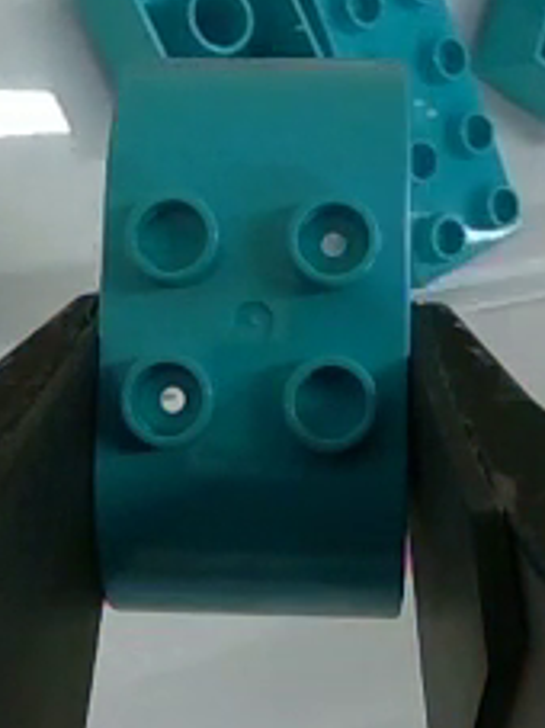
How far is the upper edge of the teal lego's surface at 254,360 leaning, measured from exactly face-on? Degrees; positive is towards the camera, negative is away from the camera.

-1

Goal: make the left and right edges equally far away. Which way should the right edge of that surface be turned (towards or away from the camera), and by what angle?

Turn it 5 deg away from the camera

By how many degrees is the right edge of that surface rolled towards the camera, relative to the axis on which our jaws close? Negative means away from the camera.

2

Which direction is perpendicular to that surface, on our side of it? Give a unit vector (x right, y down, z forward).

x=-0.08, y=-0.01, z=-1.00

